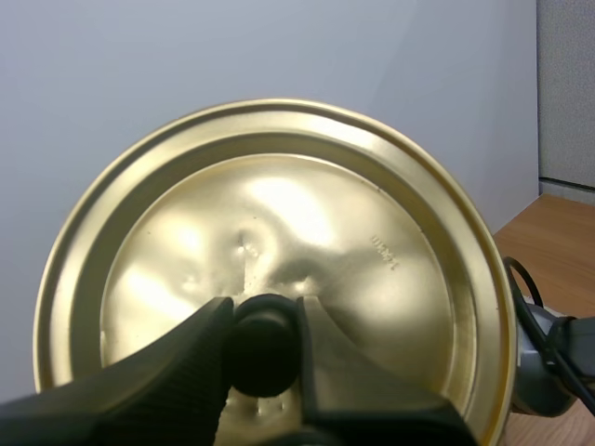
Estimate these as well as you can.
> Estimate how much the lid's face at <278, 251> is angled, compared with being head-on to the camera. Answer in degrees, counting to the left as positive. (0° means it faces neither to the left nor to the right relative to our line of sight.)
7
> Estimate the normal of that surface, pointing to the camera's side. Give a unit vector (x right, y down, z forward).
(-0.07, -0.09, -0.99)
